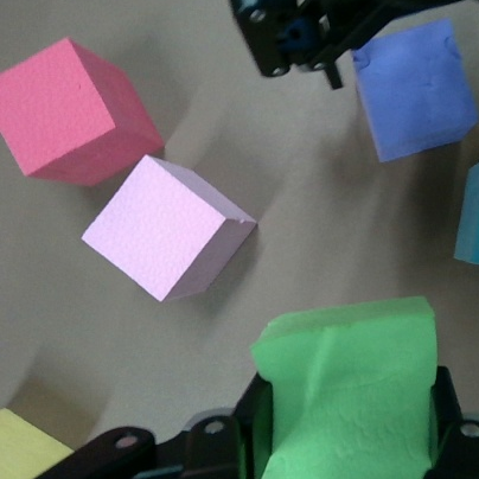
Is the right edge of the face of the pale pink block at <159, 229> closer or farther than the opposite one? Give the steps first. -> Normal (right, down, forward): [-0.31, 0.00, -0.95]
Result: Closer
